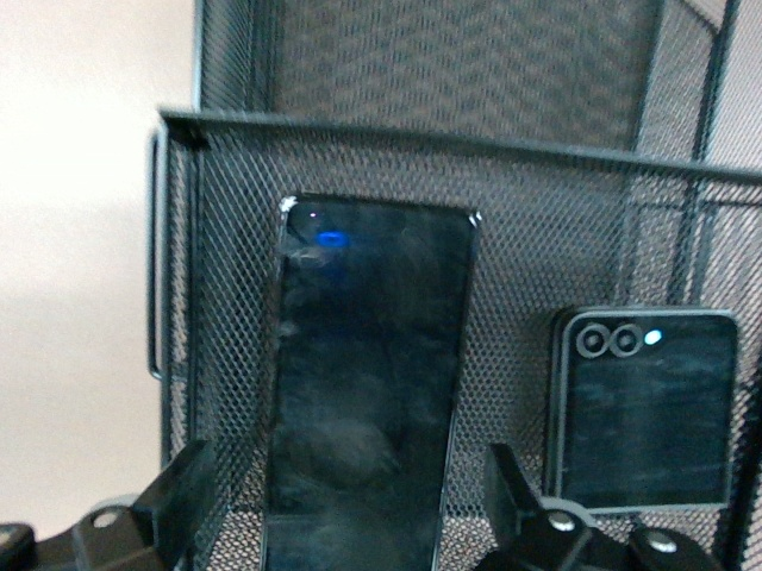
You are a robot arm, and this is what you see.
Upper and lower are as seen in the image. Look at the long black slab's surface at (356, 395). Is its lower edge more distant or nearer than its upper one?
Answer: more distant
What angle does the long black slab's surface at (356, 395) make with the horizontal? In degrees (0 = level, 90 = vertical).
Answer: 0°
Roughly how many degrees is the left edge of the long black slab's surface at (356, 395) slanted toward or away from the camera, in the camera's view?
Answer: toward the camera by 1°
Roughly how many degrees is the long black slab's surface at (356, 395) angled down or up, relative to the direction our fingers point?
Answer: down by 2°
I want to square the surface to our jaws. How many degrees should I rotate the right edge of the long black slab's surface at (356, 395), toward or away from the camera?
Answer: turn it toward the camera by 4°
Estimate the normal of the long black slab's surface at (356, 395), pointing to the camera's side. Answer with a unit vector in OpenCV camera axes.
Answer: (0.07, 0.14, -0.99)
